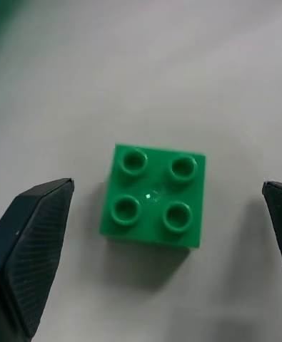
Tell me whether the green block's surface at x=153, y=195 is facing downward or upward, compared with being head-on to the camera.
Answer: up
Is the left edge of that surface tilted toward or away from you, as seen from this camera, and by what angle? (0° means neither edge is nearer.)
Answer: 0°
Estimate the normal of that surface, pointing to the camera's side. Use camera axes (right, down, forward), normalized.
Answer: (-0.04, -0.32, -0.95)
